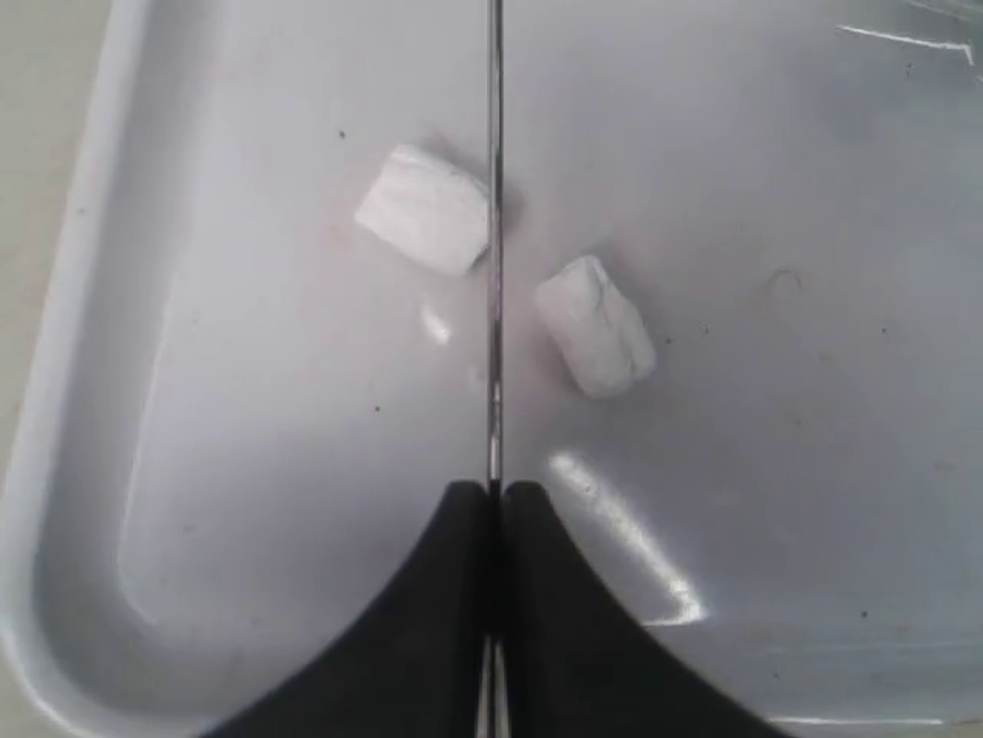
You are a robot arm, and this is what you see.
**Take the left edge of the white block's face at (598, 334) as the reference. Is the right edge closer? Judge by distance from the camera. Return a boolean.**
false

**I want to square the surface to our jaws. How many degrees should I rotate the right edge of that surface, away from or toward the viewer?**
turn it toward the viewer by 18°

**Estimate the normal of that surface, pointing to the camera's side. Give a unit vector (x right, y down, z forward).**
x=0.31, y=-0.20, z=-0.93

